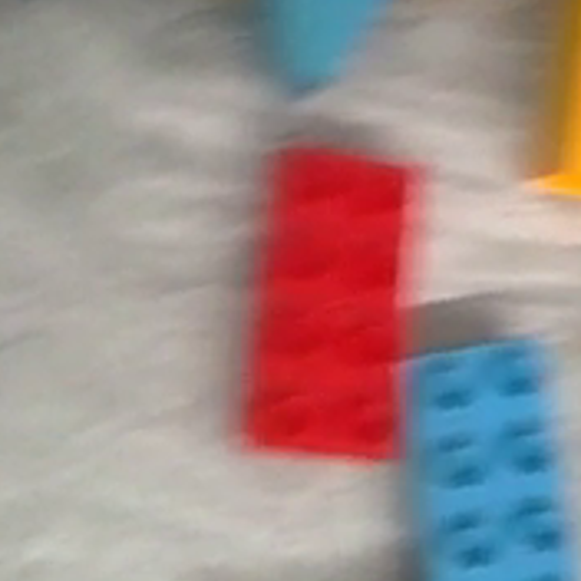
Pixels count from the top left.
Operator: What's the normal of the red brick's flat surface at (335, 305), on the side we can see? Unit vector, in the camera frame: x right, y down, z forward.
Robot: x=0.21, y=0.02, z=-0.98
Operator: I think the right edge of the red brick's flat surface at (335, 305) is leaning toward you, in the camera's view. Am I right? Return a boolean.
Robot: false
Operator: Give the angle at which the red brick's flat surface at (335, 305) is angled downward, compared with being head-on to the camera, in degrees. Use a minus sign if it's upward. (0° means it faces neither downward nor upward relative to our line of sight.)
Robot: 2
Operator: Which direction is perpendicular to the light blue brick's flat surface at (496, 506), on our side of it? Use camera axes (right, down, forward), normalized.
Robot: x=0.20, y=-0.01, z=-0.98
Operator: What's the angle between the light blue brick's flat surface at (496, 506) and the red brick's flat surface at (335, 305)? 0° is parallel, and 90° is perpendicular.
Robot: 1°
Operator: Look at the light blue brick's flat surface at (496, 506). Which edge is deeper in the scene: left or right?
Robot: right
